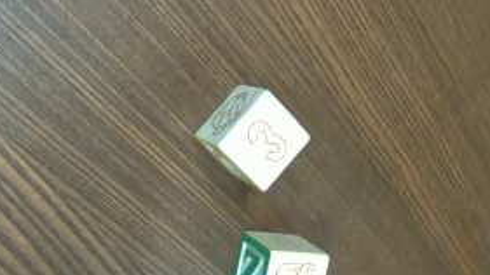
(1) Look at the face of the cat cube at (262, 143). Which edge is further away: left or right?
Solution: The right edge
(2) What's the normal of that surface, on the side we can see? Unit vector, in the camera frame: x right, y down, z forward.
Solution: x=0.40, y=0.18, z=-0.90
